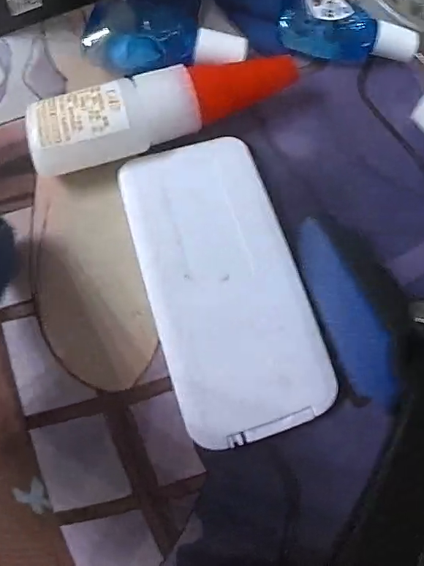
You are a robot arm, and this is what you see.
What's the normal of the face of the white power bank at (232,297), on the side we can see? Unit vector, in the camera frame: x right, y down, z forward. [0.09, -0.22, -0.97]
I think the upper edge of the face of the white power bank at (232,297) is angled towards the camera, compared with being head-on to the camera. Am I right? Nope.
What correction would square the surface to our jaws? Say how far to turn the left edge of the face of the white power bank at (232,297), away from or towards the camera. Turn it towards the camera by 2 deg.
